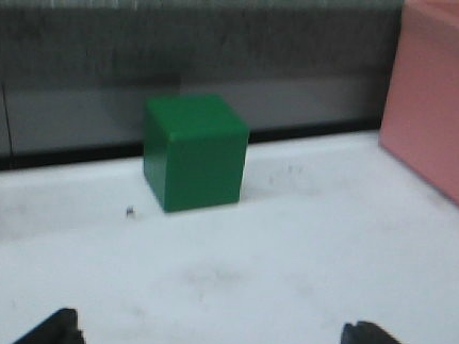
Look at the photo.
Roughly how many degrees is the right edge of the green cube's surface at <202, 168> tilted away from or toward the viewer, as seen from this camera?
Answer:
away by 22 degrees
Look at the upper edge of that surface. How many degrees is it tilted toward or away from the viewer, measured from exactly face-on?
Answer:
toward by 30 degrees
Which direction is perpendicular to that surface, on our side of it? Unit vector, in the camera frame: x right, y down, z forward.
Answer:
(0.37, 0.49, -0.79)
